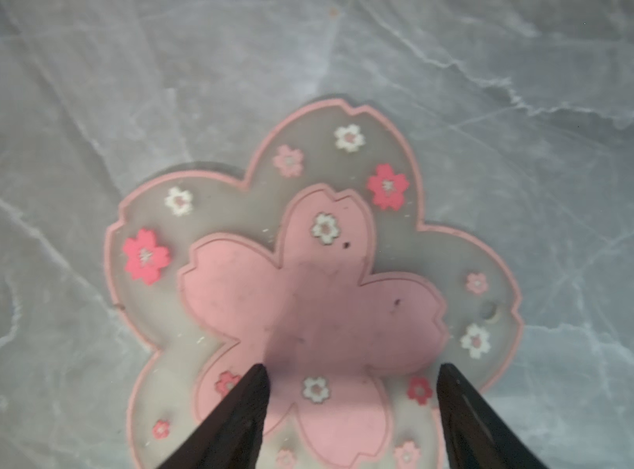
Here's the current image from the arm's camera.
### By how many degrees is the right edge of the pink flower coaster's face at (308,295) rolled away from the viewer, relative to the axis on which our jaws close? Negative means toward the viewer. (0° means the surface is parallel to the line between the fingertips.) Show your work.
Normal (right, down, forward): x=-0.12, y=0.06, z=-0.99
Line between the fingertips: x=0.99, y=0.01, z=-0.14
Result: 1

